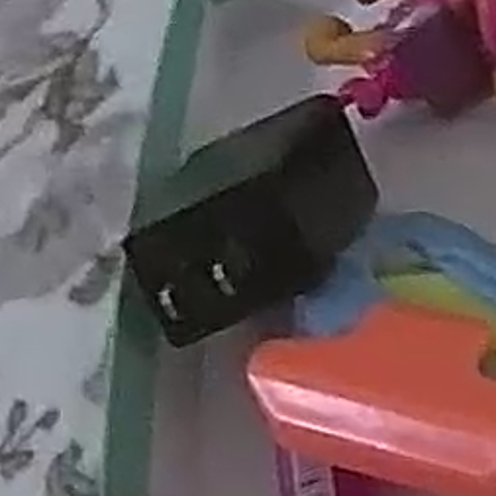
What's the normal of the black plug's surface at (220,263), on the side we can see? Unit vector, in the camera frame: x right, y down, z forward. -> x=-0.26, y=0.32, z=-0.91
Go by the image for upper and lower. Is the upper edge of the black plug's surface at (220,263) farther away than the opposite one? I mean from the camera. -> no
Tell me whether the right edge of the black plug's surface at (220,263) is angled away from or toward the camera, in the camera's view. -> toward the camera
